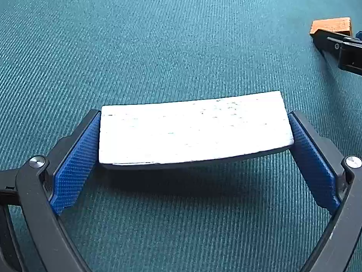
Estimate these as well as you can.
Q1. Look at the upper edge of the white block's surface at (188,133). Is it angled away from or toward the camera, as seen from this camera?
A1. Away from the camera

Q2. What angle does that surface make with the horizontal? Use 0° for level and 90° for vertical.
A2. 13 deg

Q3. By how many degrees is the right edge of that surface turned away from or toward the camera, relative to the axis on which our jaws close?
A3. Toward the camera by 1 deg

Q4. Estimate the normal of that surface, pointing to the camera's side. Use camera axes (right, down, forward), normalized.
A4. (-0.05, -0.35, -0.94)

